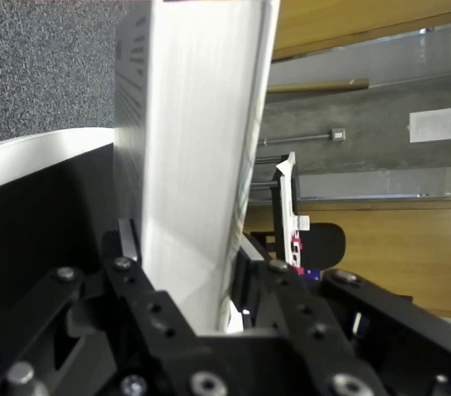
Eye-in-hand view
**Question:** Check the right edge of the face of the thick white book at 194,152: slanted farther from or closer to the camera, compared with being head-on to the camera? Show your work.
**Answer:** Normal (right, down, forward): (0.31, 0.34, -0.89)
Result: Farther from the camera.

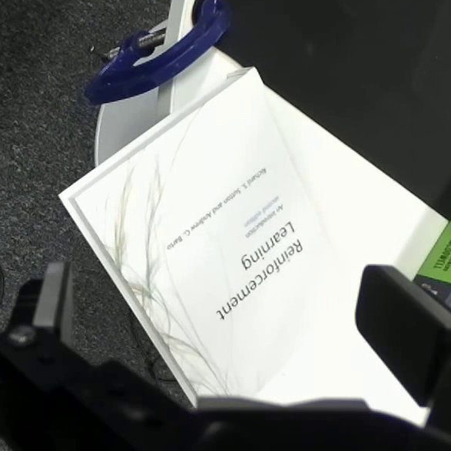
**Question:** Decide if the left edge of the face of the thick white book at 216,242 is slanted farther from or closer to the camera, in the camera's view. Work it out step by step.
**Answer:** Normal (right, down, forward): (0.61, 0.12, -0.78)
Result: Closer to the camera.

